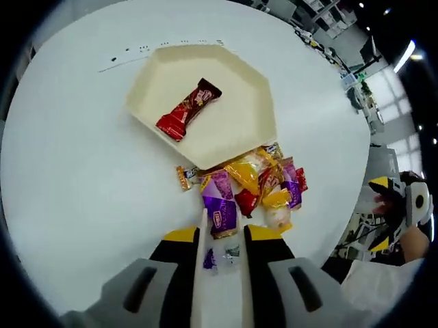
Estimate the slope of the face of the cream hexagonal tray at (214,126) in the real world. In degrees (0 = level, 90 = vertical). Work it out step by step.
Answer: Normal (right, down, forward): x=0.34, y=-0.19, z=-0.92
Up: x=0.34, y=-0.20, z=-0.92
Result: 1 degree.
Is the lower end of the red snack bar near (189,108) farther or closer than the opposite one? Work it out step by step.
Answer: Ends: lower (166,134); upper (213,84)
Axis, upper to lower (right, down, forward): x=-0.51, y=0.80, z=-0.31
Result: Closer.
